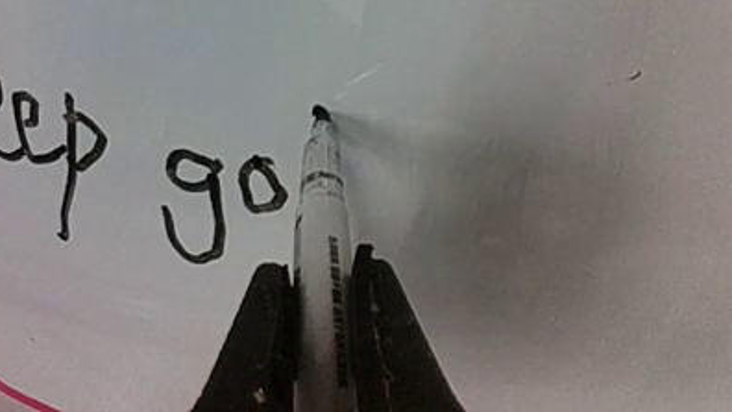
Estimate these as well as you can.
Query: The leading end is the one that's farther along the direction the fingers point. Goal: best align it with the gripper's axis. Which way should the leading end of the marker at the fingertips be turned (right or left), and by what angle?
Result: 0 deg
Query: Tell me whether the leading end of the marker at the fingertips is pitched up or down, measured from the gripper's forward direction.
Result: down
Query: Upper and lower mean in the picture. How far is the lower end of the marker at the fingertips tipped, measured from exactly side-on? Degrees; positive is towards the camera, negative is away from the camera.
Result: 55
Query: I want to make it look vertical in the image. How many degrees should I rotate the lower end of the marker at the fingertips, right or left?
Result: turn it left by 1 deg
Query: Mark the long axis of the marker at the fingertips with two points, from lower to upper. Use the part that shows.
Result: (325,411) and (319,106)
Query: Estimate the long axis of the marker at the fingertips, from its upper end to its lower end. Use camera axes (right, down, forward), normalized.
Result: x=0.07, y=0.56, z=-0.82
